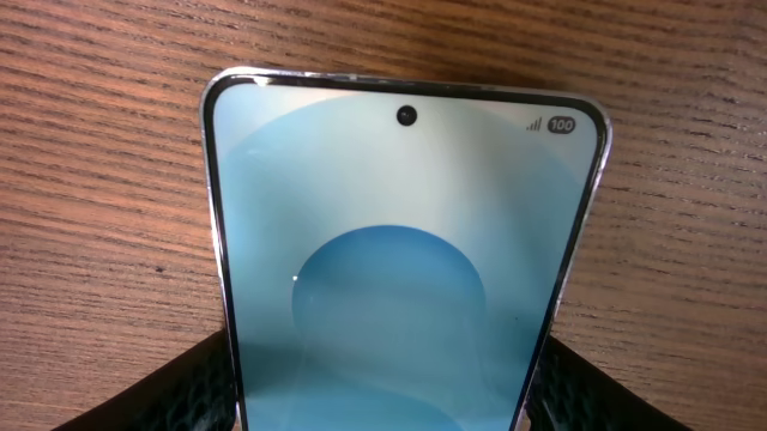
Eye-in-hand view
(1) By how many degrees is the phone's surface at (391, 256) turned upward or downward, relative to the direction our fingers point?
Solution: 4° upward.
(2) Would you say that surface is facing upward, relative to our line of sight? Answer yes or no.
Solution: No.
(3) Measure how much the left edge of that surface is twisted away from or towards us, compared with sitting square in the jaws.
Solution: 1° towards us.
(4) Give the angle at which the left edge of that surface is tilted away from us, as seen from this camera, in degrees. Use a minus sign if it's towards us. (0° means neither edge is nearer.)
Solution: -2
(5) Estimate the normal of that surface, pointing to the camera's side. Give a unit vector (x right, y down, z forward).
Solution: x=0.02, y=0.38, z=-0.93
